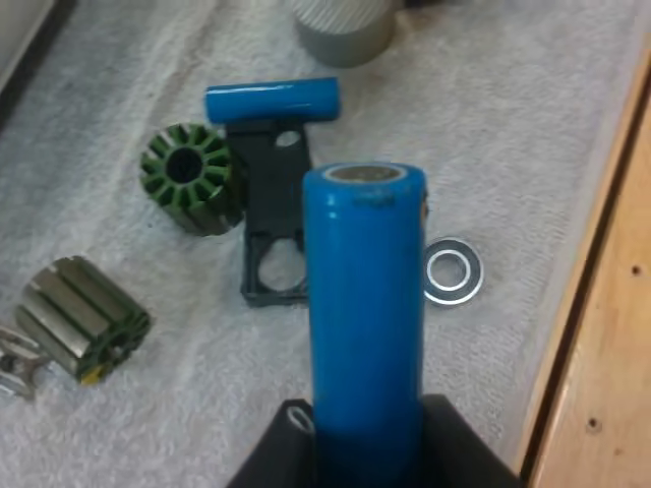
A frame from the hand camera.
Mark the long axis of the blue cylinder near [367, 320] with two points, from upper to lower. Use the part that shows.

[364, 164] and [371, 487]

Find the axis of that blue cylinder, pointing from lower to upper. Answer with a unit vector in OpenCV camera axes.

x=-0.04, y=-0.95, z=-0.32

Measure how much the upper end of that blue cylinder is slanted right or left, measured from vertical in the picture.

Left by 1 deg.

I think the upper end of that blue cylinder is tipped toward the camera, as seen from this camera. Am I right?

Yep.

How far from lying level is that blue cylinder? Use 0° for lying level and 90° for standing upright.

34 deg.

